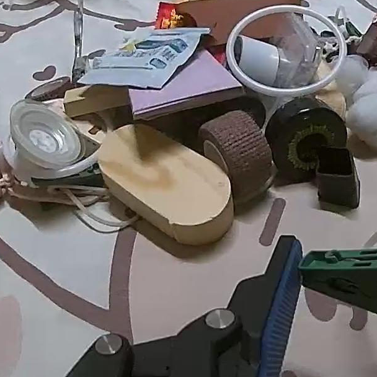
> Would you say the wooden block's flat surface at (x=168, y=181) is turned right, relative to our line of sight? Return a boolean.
false
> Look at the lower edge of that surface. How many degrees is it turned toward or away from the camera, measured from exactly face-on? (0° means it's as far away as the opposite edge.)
36 deg toward
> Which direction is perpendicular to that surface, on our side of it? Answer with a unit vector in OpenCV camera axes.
x=-0.15, y=-0.57, z=-0.81
